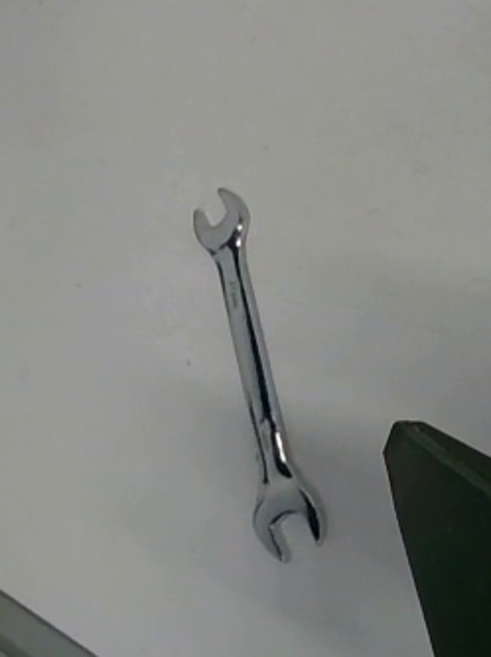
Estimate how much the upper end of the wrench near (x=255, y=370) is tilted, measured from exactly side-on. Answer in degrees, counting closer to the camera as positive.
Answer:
-10
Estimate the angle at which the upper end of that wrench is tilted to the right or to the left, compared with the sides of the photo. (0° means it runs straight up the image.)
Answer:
to the left by 13°
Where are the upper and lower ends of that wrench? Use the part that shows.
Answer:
(x=213, y=190) and (x=298, y=557)
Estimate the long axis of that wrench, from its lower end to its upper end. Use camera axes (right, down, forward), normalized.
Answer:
x=-0.22, y=-0.95, z=0.22
